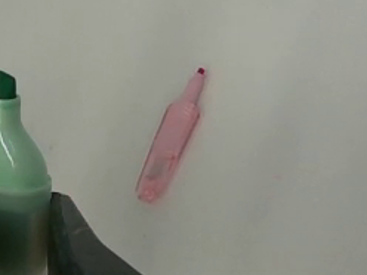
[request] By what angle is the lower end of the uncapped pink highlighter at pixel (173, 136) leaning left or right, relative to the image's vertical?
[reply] 24° left.
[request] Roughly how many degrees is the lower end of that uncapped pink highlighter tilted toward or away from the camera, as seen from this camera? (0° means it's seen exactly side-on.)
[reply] 11° toward.
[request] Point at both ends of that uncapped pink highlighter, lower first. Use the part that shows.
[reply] (144, 201) and (203, 68)
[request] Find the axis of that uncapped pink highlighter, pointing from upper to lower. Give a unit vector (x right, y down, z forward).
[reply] x=-0.39, y=0.90, z=-0.20
